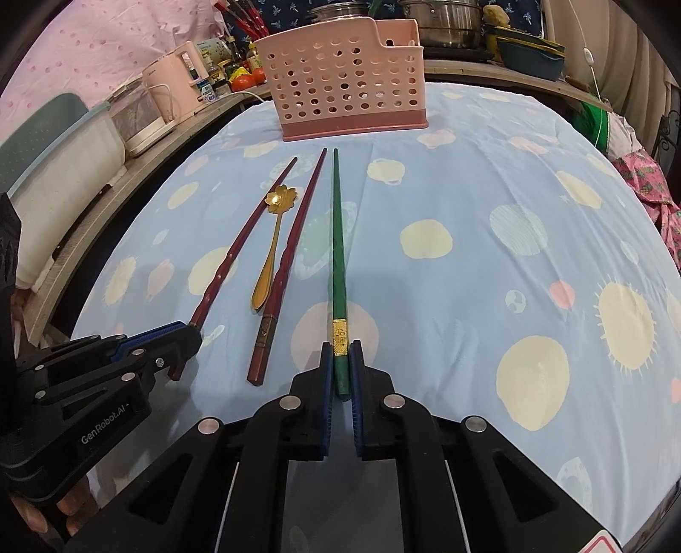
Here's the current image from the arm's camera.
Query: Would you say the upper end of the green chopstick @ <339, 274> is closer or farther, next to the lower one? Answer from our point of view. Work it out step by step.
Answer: Ends: upper <335, 148>; lower <342, 401>
Axis, lower to upper (right, down, forward): x=-0.02, y=-0.77, z=0.64
Result: farther
